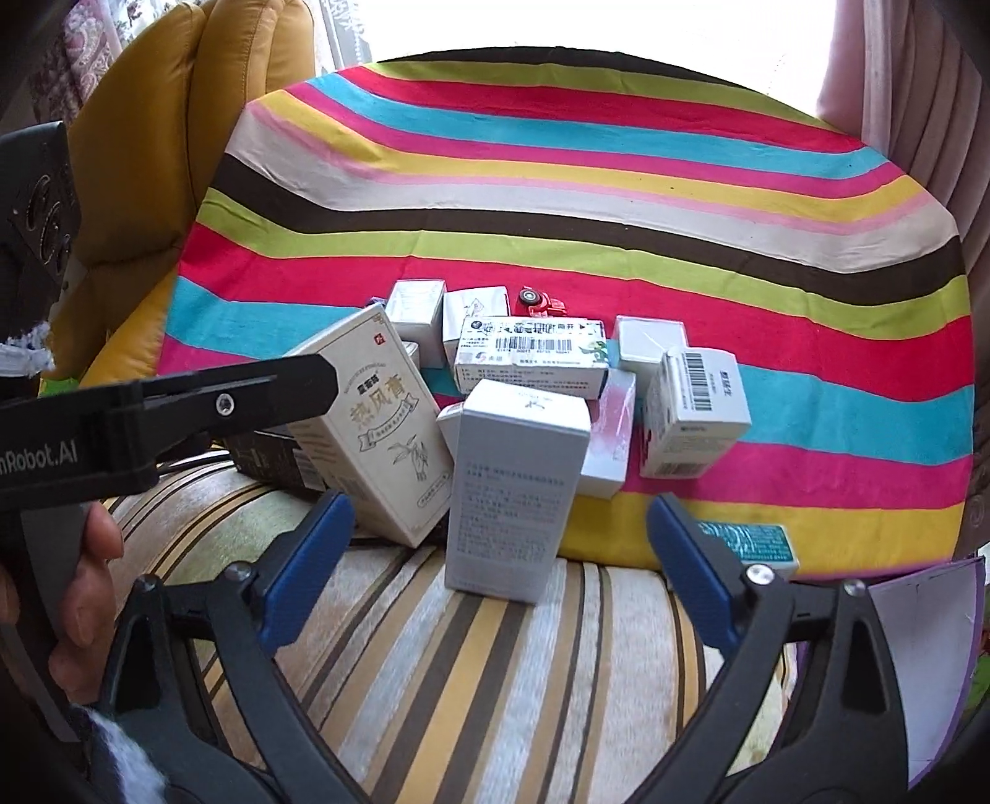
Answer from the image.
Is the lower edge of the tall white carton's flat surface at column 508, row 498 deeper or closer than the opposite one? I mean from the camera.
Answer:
Deeper
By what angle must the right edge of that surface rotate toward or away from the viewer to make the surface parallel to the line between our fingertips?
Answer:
Turn it away from the viewer by 10°
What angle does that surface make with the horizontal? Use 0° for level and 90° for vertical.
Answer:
47°
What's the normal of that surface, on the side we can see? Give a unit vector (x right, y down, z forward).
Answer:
x=-0.18, y=0.29, z=-0.94
